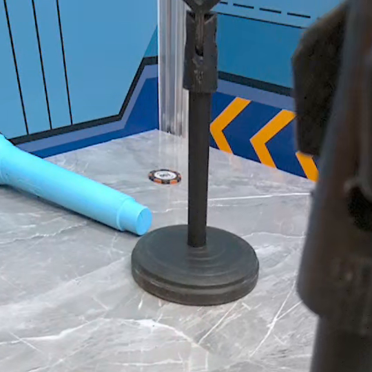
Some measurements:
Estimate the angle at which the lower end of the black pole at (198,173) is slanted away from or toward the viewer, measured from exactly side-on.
19 degrees away
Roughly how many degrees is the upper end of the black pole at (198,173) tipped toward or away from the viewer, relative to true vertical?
1 degree toward
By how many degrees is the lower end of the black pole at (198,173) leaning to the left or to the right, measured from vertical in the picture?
1 degree left
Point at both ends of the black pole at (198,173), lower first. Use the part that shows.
(196,247) and (199,91)
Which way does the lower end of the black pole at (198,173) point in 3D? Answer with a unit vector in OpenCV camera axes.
(-0.02, 0.94, 0.34)
